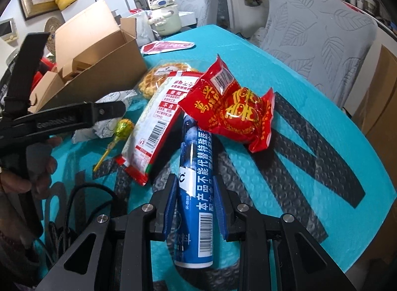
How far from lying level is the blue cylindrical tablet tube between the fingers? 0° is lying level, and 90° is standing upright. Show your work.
Ends: lower 193,269; upper 196,115
Axis, upper to lower (right, down, forward): [-0.01, 0.83, -0.55]
Up: [-0.18, -0.51, -0.84]
Result: 2 degrees.

